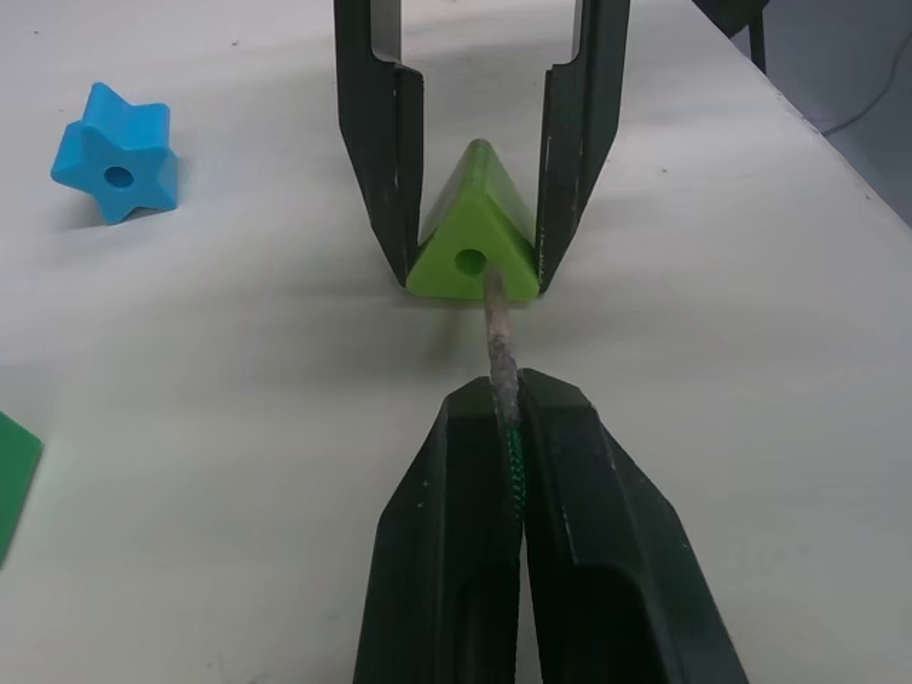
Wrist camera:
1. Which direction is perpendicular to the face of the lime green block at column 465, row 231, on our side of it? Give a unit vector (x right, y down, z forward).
(-0.11, 0.66, -0.75)
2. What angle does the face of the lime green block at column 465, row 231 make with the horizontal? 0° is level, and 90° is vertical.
80°
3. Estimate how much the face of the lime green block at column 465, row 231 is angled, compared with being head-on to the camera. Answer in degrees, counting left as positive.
7
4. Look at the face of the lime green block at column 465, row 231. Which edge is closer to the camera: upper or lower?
upper
